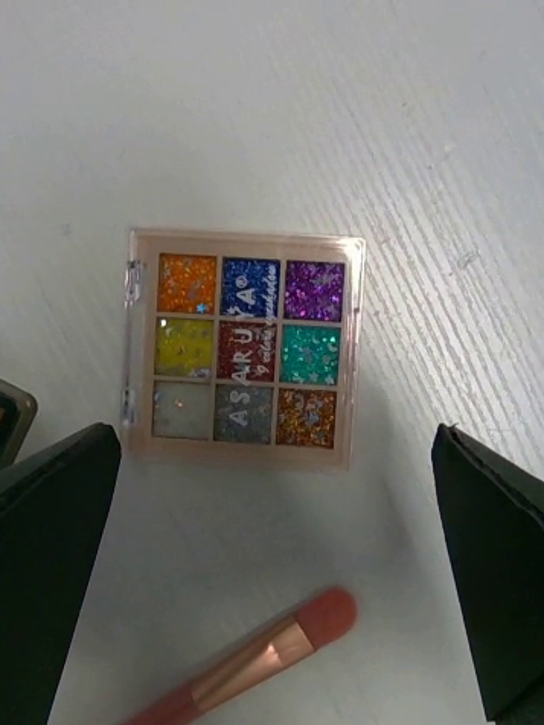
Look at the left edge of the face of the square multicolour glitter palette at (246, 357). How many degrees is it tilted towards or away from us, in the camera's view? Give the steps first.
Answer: Normal (right, down, forward): [-0.10, 0.07, -0.99]
Result: 8° away
